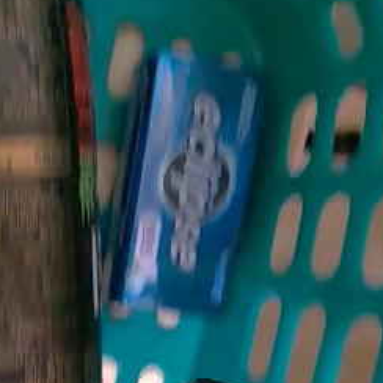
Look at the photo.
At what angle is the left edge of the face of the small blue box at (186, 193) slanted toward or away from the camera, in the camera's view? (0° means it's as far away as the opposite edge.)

Toward the camera by 21 deg.

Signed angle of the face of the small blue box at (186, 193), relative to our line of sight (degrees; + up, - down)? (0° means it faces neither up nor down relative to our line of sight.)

4

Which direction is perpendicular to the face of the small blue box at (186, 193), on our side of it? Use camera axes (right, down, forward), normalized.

(0.37, -0.06, -0.93)

